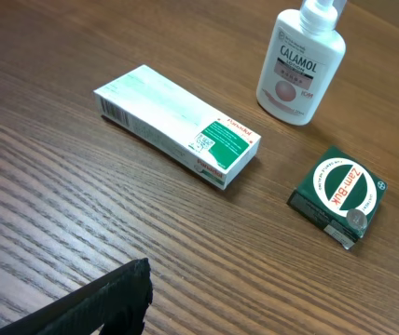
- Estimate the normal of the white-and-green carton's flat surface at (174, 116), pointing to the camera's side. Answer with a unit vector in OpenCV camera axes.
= (0.03, -0.59, -0.81)
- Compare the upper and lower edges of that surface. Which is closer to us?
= The lower edge
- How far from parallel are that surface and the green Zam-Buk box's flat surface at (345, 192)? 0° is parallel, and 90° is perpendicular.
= 4 degrees
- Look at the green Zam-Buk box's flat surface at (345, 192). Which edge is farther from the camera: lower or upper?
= The upper edge
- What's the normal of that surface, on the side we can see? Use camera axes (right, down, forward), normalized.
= (0.01, -0.53, -0.85)
